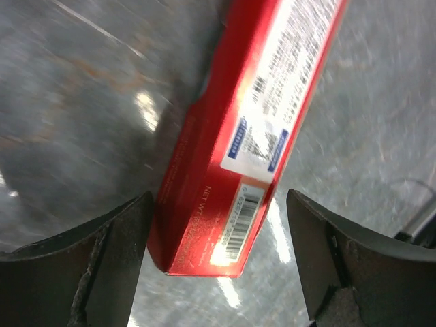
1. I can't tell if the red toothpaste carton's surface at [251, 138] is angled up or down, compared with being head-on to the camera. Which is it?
Down.
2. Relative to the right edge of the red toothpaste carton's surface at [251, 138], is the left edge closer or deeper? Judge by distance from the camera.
Closer.
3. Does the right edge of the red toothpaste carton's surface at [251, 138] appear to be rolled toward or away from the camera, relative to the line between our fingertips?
Away.
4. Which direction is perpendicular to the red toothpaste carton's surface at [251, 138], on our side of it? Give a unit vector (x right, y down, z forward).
(0.50, 0.22, -0.84)
